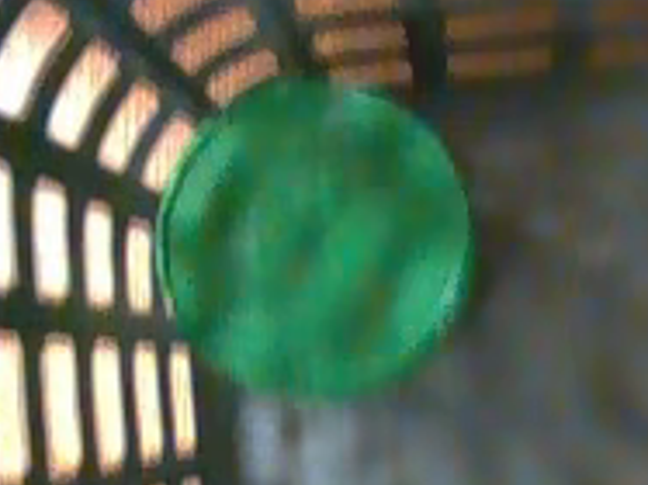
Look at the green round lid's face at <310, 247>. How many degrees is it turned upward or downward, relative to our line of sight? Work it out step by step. Normal (right, down, forward): (-0.17, -0.12, -0.98)
Result: 7° upward
